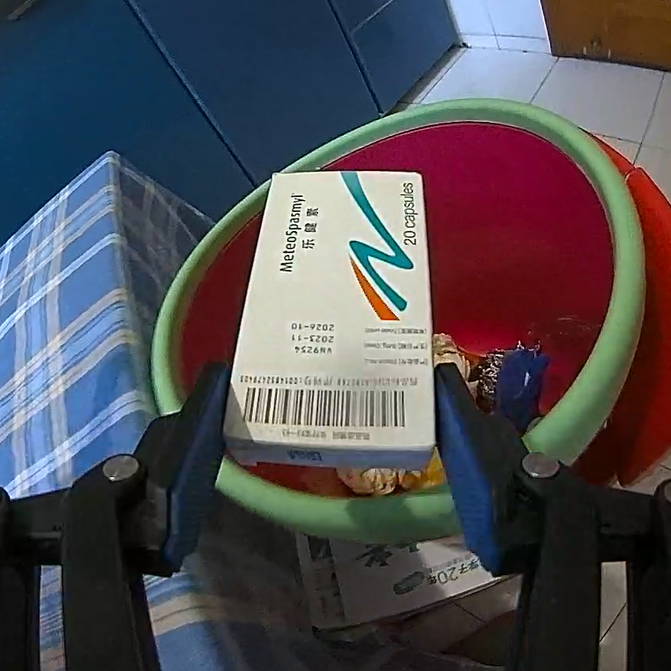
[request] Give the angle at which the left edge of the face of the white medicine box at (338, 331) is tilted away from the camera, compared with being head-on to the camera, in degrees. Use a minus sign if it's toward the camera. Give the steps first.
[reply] Normal (right, down, forward): x=-0.07, y=-0.47, z=-0.88
Result: 4
